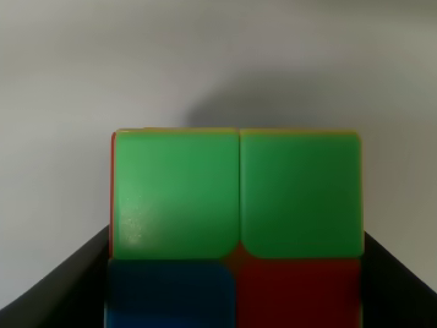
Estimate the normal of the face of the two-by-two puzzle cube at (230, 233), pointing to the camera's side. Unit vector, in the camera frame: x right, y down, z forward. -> x=0.01, y=0.01, z=-1.00
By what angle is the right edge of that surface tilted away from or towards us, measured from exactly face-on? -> Away from us by 2 degrees.
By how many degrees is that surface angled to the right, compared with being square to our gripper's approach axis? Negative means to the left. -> 4
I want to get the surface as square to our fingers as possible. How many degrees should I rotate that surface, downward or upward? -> Turn it downward by 35 degrees.
